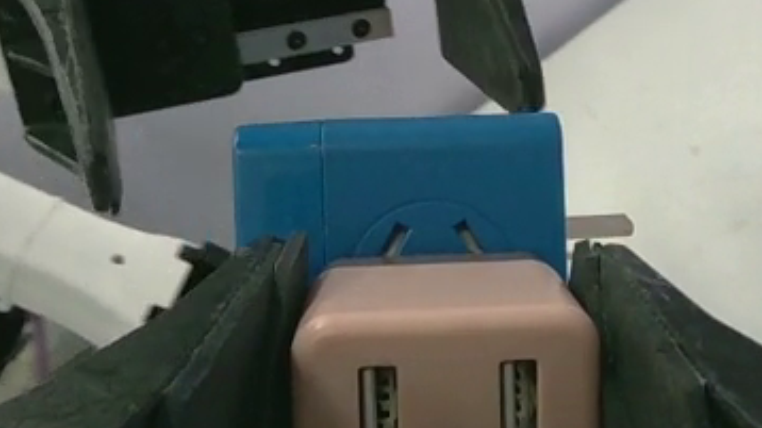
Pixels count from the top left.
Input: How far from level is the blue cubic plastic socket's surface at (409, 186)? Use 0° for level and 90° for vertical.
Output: 67°.
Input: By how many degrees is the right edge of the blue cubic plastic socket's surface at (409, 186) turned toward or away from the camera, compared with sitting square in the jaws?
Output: Away by 5°.
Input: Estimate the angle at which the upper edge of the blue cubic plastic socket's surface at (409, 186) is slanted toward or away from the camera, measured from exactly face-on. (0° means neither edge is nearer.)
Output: Toward by 2°.
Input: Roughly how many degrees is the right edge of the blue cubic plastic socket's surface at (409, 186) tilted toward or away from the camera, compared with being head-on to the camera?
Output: Away by 2°.
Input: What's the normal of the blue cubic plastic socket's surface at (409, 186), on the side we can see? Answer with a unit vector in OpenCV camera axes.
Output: [0.01, 0.06, -1.00]
